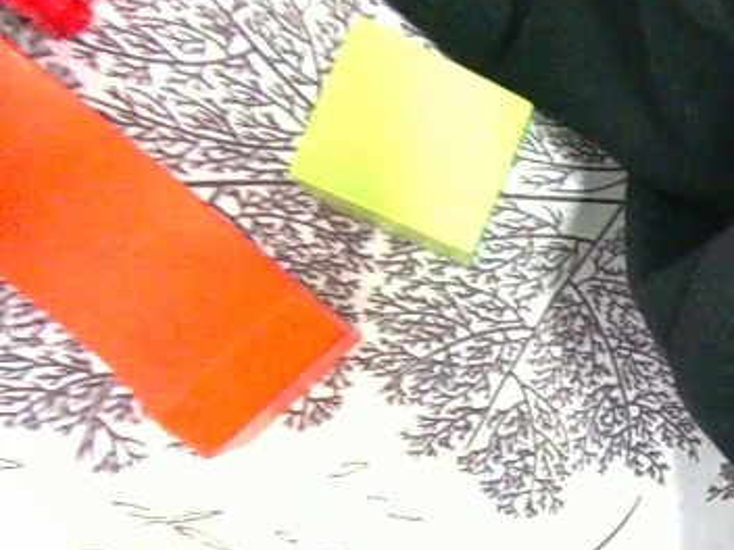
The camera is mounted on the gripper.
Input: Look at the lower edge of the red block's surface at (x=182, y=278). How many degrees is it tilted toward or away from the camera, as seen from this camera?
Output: 14° toward
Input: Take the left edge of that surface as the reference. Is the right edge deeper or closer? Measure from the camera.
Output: Closer
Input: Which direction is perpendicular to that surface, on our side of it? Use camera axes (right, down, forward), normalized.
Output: [-0.21, -0.25, -0.95]
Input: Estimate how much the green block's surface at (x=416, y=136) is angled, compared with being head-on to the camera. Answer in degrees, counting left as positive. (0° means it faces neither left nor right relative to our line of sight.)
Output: 4
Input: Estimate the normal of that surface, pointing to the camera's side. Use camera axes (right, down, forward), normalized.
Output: [-0.13, -0.04, -0.99]
